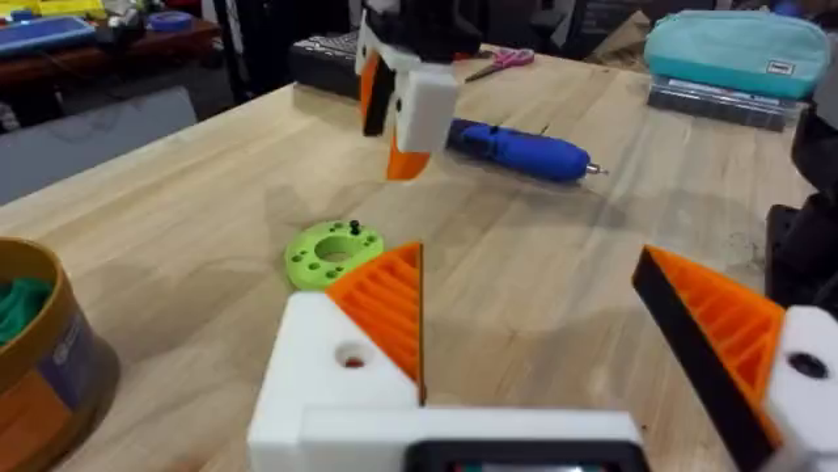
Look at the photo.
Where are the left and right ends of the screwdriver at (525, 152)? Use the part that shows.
(449, 132) and (606, 173)
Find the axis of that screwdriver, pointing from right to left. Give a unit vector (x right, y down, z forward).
x=-0.85, y=-0.32, z=0.42
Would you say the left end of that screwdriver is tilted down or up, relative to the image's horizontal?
Up
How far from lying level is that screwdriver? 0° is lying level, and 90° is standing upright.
1°
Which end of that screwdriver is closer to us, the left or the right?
Right
